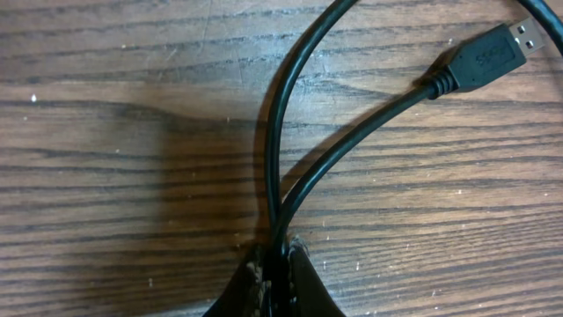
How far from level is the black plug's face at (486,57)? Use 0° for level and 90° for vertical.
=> 3 degrees
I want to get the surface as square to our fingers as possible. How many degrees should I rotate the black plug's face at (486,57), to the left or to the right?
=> turn it to the left by 10 degrees
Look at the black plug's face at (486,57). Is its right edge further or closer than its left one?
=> further
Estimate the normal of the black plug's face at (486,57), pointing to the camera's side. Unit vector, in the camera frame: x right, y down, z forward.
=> x=0.16, y=0.04, z=-0.99
